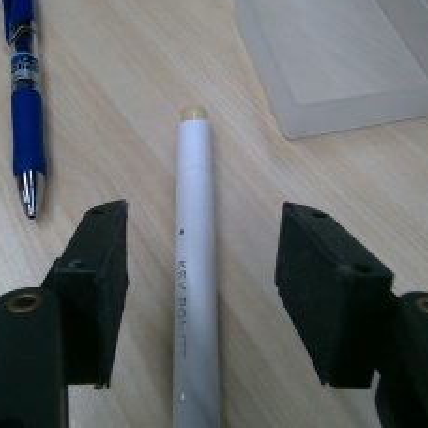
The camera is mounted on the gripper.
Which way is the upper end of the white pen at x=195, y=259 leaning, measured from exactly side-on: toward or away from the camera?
away from the camera
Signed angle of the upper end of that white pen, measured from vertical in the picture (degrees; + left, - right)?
0
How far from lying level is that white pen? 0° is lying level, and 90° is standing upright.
0°
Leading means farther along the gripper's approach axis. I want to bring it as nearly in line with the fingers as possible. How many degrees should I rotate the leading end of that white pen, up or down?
turn it 45° down
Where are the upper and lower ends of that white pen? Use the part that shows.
x=194, y=106 and x=195, y=427
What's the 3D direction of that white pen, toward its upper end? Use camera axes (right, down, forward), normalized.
[-0.03, -0.90, 0.44]
